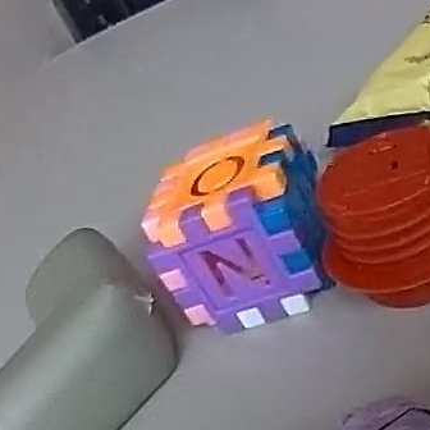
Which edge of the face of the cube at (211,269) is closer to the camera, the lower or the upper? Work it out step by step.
Normal (right, down, forward): (-0.17, 0.58, -0.80)
Result: The upper edge

